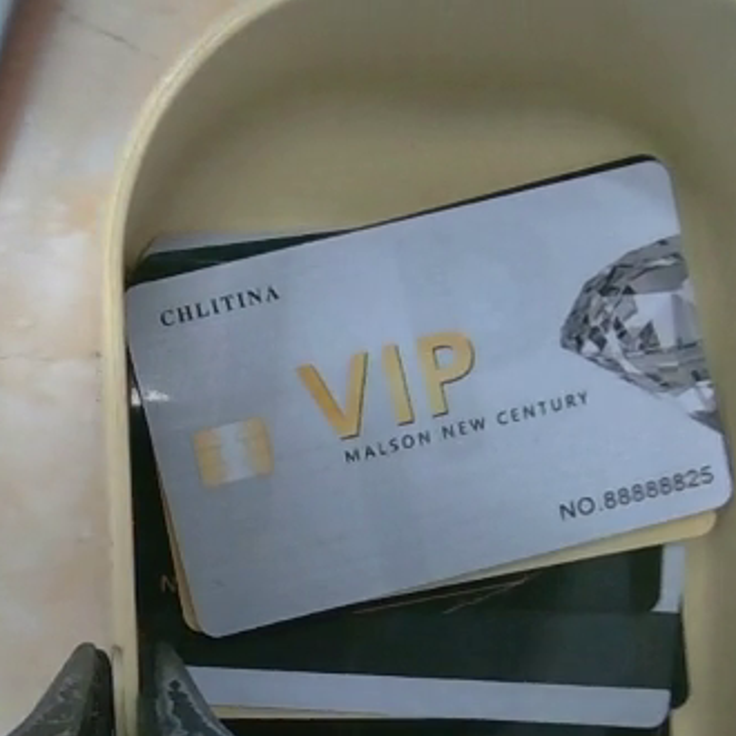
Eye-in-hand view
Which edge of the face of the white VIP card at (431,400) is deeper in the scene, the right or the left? The right edge
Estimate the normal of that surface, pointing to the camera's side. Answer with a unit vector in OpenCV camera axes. [0.24, -0.12, -0.96]
